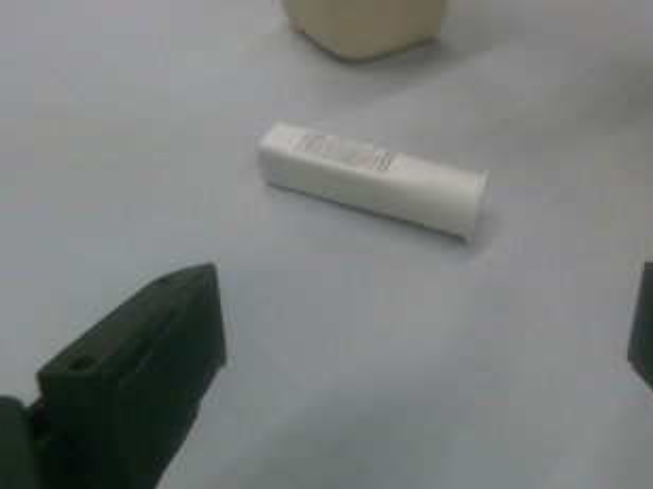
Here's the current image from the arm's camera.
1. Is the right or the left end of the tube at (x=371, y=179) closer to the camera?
The right end
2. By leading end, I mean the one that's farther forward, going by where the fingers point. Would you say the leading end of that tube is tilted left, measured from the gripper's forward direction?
Yes
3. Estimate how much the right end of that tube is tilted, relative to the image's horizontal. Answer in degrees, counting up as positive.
-16
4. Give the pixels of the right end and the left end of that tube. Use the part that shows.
(x=480, y=211) and (x=257, y=146)
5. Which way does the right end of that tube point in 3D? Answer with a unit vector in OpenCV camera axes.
x=0.89, y=0.30, z=-0.33
